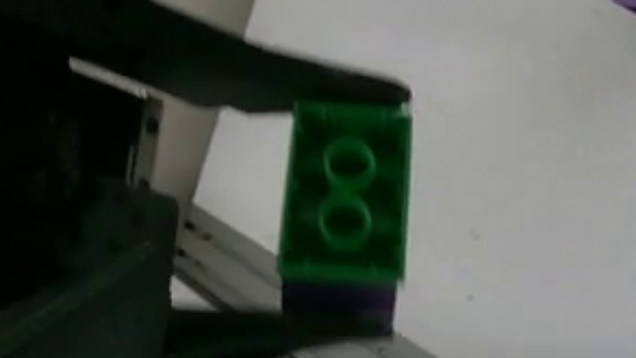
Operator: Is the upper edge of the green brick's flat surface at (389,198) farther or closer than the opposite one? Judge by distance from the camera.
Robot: farther
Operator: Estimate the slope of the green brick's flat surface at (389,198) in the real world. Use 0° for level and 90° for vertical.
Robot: 53°
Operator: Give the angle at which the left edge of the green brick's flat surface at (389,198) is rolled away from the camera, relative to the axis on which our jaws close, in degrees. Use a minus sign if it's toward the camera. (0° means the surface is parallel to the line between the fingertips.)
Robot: -7
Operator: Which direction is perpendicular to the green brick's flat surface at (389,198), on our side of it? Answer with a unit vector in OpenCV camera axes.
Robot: [-0.02, -0.36, -0.93]
